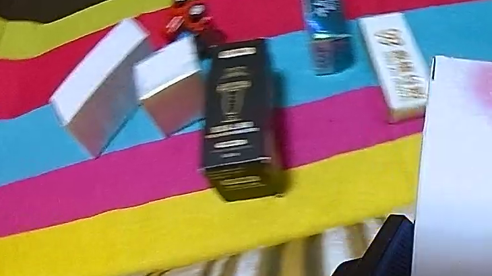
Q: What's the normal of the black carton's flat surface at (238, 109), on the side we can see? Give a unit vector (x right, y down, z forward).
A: x=-0.28, y=-0.51, z=-0.81
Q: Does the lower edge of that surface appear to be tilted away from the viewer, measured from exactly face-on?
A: No.
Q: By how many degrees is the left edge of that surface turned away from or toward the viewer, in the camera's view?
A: 20 degrees away from the viewer.
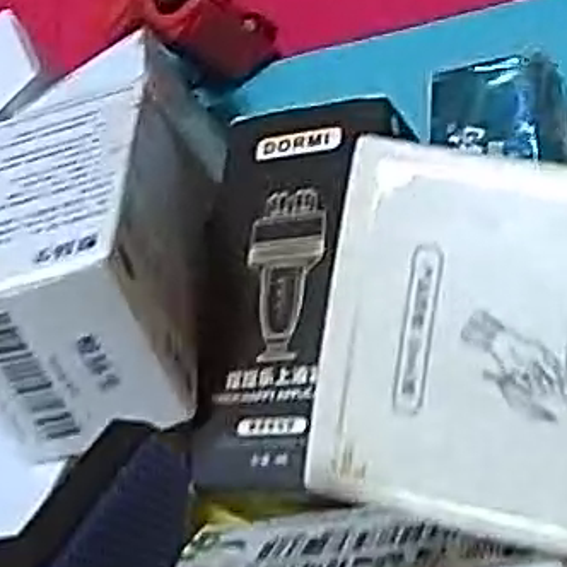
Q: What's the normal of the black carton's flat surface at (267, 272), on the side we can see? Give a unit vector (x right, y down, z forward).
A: x=-0.62, y=-0.31, z=-0.72
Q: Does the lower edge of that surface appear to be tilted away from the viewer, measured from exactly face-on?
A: No.
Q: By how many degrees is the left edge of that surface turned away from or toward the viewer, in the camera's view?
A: 42 degrees away from the viewer.
